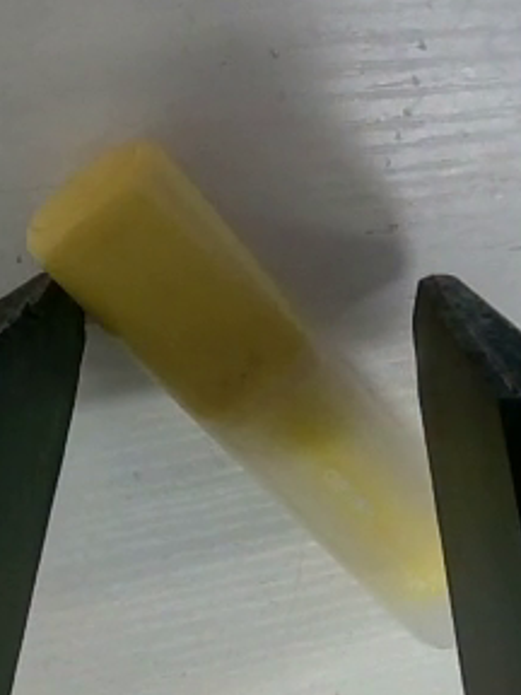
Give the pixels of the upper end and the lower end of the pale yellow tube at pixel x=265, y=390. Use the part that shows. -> x=77, y=175 and x=470, y=622
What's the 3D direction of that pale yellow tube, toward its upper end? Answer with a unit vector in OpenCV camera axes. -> x=-0.55, y=-0.64, z=-0.54
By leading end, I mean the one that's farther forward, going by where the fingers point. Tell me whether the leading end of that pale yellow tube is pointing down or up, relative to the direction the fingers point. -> Up.
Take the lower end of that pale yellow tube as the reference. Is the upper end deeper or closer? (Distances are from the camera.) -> Closer.
